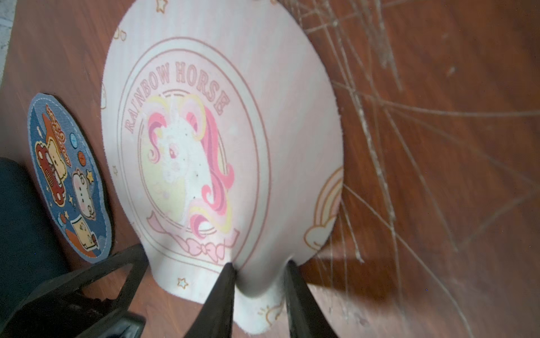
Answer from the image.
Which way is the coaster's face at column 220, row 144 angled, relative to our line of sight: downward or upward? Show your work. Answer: Normal (right, down, forward): [-0.43, 0.22, -0.87]
Result: Down
